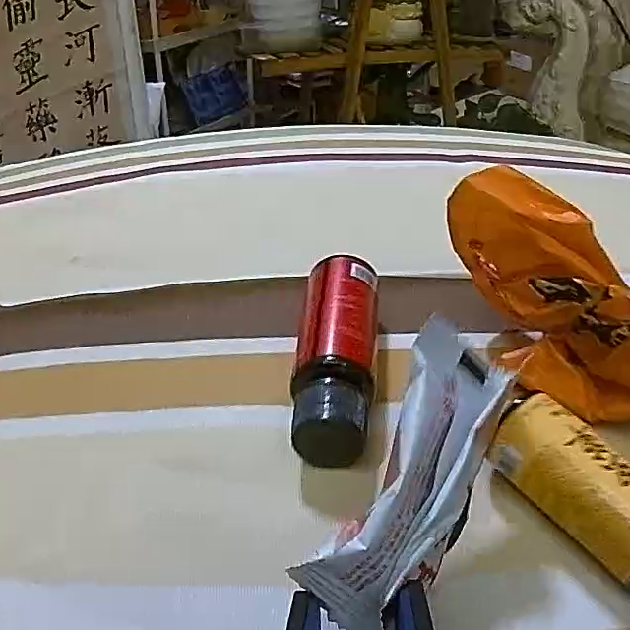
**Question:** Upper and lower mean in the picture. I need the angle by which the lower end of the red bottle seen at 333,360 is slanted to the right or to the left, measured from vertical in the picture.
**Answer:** 5 degrees to the left

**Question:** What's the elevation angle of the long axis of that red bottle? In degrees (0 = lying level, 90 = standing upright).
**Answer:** 5 degrees

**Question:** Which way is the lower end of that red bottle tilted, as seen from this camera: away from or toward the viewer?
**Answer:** toward the viewer

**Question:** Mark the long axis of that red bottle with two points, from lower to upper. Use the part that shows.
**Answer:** 325,466 and 342,254

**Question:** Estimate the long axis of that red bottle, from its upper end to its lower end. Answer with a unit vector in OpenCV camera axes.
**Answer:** (-0.08, 0.67, -0.74)

